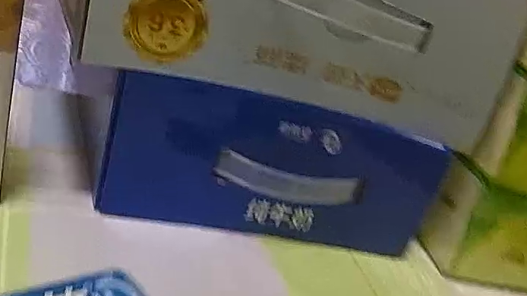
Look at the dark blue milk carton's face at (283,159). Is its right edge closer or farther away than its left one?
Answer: farther away
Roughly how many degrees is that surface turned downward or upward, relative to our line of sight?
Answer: 29° down
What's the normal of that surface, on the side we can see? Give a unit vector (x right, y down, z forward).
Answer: (0.33, 0.43, -0.84)
